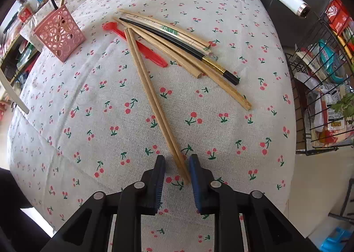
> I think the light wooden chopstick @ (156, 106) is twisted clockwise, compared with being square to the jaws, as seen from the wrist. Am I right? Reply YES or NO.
NO
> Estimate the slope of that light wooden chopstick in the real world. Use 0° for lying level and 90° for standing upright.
0 degrees.
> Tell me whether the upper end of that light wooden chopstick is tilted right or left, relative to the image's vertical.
Left.
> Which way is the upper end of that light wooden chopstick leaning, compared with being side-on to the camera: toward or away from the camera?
Away from the camera.
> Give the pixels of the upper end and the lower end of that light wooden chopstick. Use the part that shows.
(126, 28) and (189, 183)
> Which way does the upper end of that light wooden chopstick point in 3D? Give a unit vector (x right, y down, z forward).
(-0.40, -0.89, 0.24)
